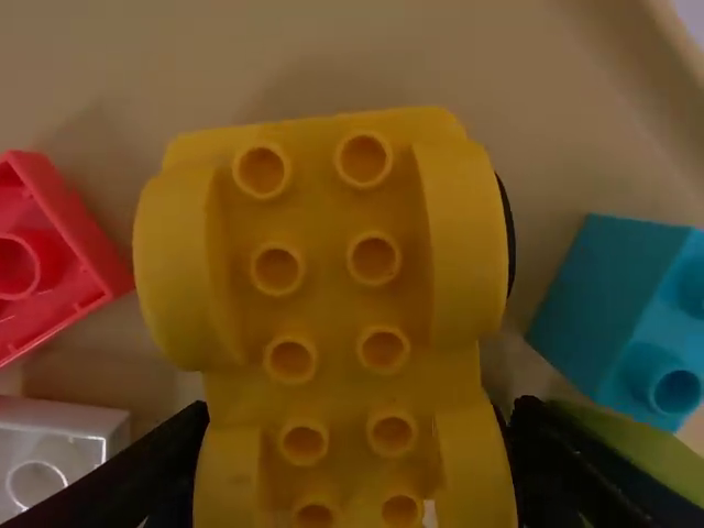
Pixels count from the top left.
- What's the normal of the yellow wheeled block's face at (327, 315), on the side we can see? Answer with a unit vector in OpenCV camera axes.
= (-0.01, 0.18, -0.98)
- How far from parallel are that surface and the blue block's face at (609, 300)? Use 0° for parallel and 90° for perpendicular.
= 83 degrees
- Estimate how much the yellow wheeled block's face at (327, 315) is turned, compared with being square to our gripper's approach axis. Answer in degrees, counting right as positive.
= 1
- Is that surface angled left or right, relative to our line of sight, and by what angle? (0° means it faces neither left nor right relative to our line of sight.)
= left by 4 degrees
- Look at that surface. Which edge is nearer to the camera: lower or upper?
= the upper edge
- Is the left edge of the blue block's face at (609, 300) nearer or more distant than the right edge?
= more distant
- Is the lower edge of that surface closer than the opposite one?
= yep
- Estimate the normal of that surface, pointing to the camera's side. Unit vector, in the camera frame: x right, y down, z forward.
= (-0.91, -0.37, -0.18)
